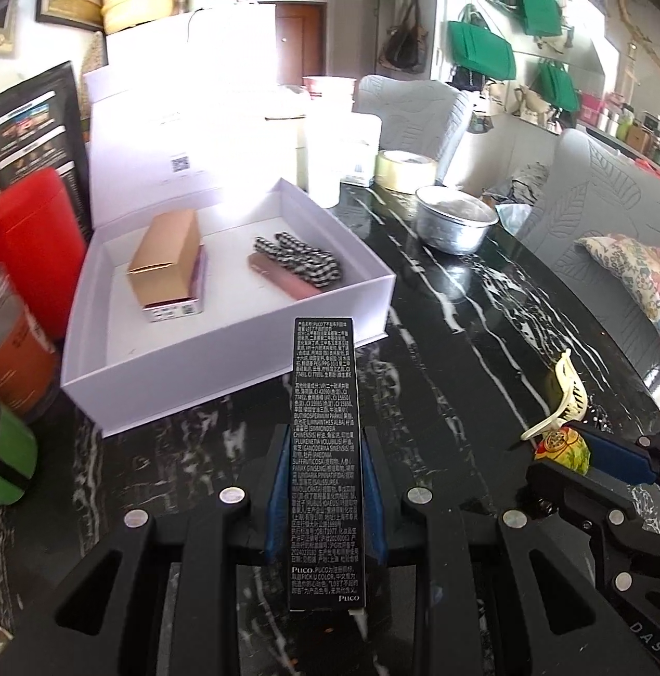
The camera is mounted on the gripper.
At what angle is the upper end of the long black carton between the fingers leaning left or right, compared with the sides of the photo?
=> left by 1°
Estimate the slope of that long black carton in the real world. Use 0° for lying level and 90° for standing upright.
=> 9°
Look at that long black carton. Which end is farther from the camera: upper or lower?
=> upper
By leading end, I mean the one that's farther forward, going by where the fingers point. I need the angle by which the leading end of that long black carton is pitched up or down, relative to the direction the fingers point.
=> up by 44°
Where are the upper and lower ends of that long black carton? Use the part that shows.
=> column 322, row 316 and column 329, row 614
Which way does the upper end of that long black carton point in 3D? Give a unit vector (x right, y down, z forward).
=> (-0.03, -0.83, 0.55)
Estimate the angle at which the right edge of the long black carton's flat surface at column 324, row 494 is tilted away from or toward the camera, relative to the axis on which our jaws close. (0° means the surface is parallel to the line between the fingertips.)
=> away by 3°
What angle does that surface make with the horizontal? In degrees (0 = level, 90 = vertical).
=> 9°
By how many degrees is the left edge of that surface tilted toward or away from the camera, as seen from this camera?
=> toward by 4°
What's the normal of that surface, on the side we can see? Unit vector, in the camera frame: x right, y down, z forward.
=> (0.09, -0.56, -0.83)
